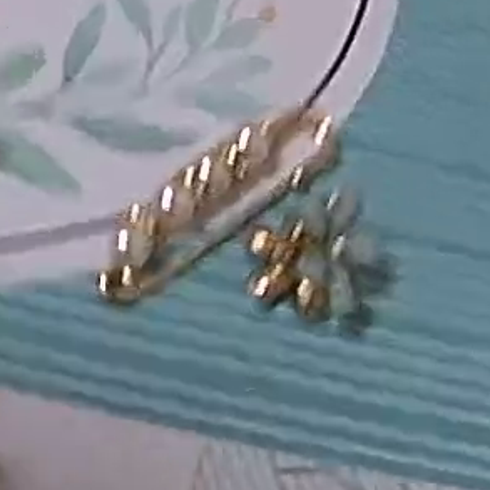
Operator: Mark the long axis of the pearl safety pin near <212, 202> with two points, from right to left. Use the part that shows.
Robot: <325, 113> and <97, 288>
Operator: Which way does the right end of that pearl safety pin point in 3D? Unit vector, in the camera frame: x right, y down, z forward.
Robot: x=0.70, y=-0.54, z=0.46
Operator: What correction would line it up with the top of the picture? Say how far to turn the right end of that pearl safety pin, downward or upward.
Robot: turn it 37° down
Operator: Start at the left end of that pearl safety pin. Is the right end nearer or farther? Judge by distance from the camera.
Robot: farther
